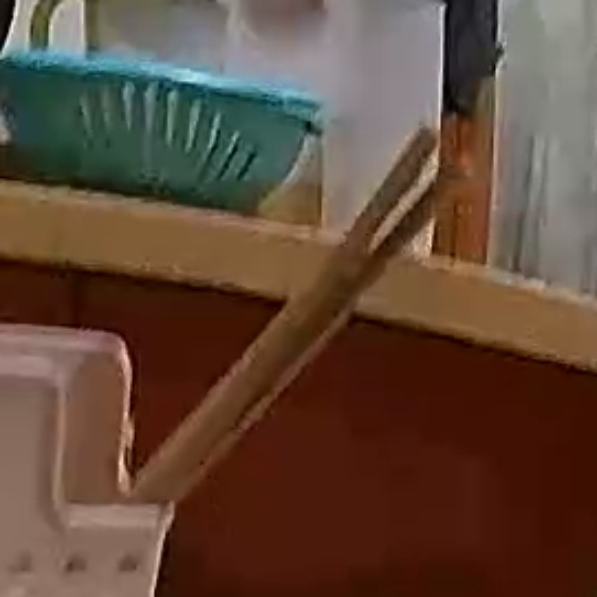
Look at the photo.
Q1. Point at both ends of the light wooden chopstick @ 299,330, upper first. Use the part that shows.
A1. 448,149 and 140,508

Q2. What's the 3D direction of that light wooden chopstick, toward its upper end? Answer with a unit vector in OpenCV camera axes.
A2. [0.67, -0.74, -0.06]

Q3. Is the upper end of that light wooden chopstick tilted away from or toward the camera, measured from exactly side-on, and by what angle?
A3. Toward by 5 degrees

